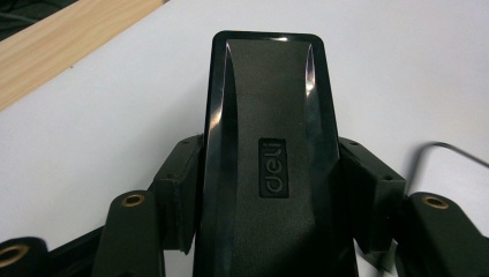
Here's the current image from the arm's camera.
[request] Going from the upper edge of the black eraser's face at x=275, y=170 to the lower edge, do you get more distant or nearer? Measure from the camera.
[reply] Nearer
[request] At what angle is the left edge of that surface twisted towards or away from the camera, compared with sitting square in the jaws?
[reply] Towards by 3 deg
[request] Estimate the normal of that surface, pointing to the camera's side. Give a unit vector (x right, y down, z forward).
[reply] x=0.06, y=-0.42, z=-0.90
